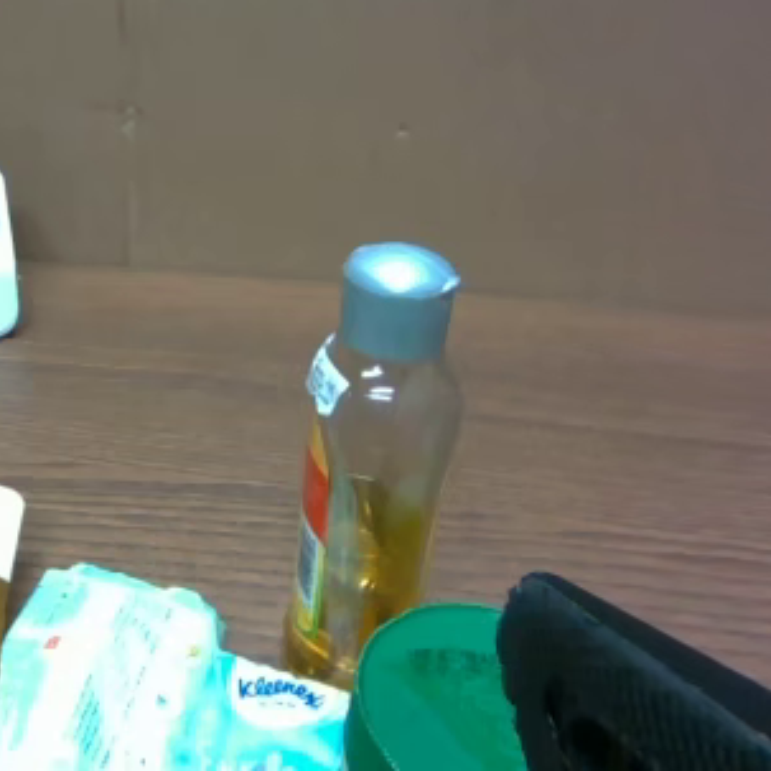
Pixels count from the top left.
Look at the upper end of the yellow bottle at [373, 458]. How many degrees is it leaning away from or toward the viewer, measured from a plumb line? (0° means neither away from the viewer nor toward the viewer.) Away by 4 degrees.
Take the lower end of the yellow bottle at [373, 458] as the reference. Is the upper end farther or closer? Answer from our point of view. Closer.
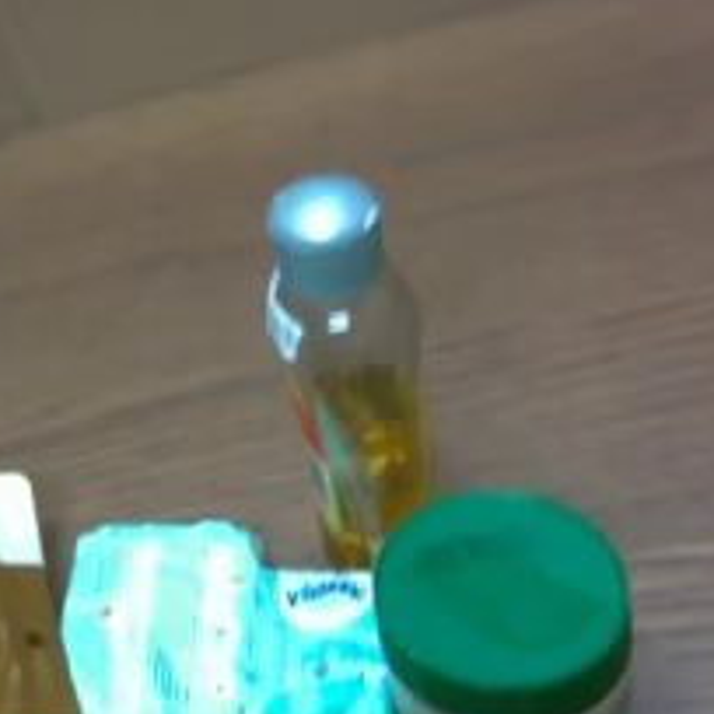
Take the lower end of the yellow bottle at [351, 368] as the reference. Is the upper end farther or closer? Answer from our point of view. Closer.
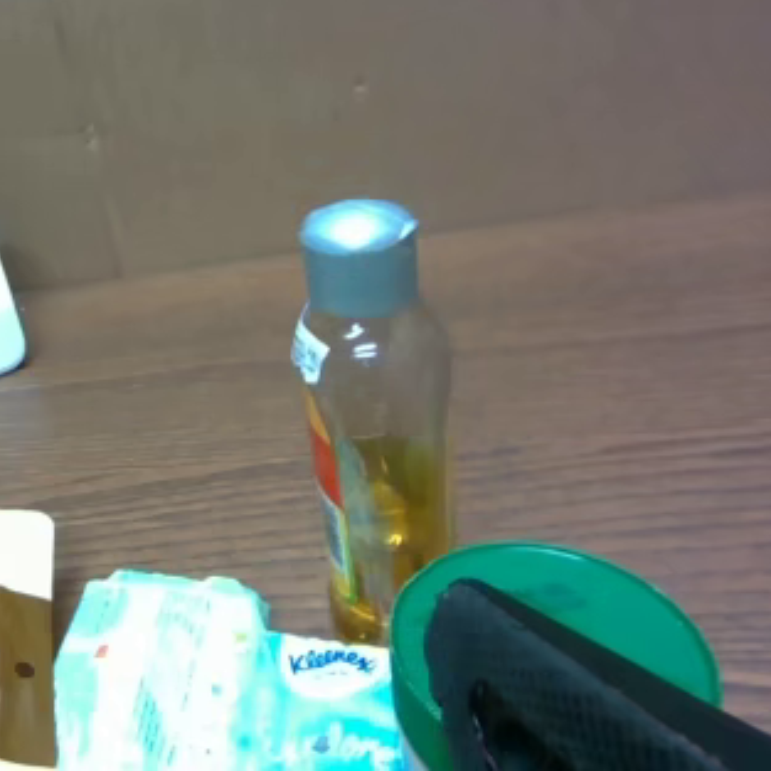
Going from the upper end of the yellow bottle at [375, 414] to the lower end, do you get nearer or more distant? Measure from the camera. More distant.
